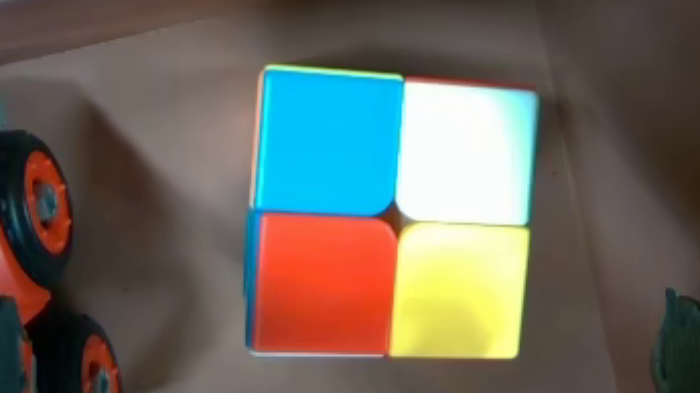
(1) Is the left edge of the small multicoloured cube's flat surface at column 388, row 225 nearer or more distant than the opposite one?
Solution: nearer
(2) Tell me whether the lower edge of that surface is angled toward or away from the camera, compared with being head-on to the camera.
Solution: away from the camera
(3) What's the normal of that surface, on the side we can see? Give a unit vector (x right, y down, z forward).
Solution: (0.13, 0.19, -0.97)
